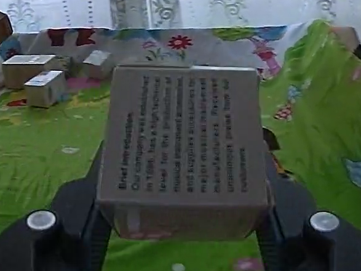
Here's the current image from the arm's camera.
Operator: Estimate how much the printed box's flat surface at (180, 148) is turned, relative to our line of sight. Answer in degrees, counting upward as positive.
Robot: 23
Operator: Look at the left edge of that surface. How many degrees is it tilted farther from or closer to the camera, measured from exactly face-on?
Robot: 0 degrees
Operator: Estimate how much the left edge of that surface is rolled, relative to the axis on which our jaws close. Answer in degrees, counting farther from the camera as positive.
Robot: 0
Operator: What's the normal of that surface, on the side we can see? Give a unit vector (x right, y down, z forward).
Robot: x=0.00, y=-0.43, z=-0.90
